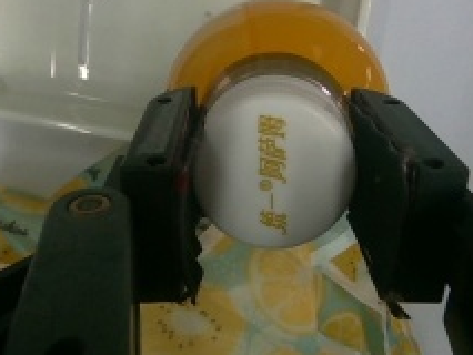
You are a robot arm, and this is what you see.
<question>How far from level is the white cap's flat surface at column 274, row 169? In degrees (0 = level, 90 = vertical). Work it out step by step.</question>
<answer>Normal (right, down, forward): [-0.06, 0.34, -0.94]
Up: [-0.05, 0.37, -0.93]
Result: 2 degrees</answer>
